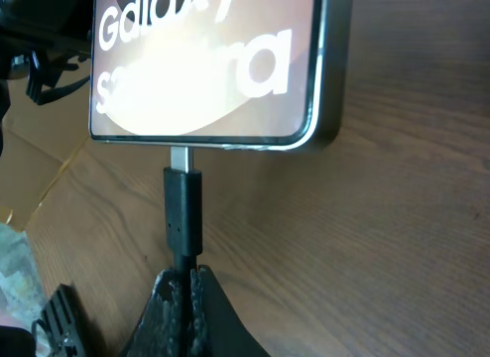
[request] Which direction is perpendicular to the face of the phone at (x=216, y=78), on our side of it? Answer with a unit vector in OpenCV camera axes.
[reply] [-0.57, 0.00, -0.82]
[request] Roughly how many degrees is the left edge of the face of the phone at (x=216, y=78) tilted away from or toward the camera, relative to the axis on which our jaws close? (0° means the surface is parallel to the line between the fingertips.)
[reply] Away from the camera by 46 degrees.
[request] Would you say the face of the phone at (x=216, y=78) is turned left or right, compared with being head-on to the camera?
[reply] Left.
